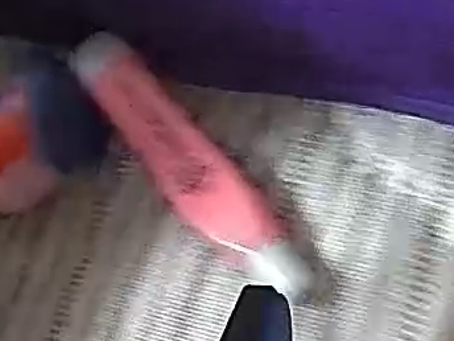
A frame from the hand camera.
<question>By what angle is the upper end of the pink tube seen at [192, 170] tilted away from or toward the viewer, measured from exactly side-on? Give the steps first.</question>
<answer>Ends: upper [85, 41]; lower [304, 294]
Axis, lower to upper (right, down, forward): (-0.59, -0.64, 0.50)
Result: Away by 33°</answer>
